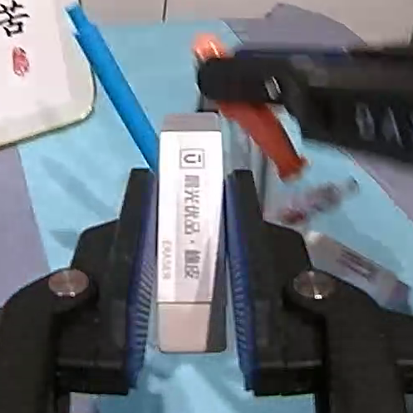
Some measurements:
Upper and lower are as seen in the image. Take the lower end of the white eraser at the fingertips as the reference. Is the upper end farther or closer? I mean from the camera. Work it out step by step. Ends: upper column 193, row 113; lower column 191, row 354
Axis, lower to upper (right, down, forward): (0.00, -0.96, 0.27)
Result: farther
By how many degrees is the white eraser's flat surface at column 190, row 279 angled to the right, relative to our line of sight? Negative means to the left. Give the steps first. Normal (right, down, forward): (-0.02, -0.23, -0.97)
Result: -3
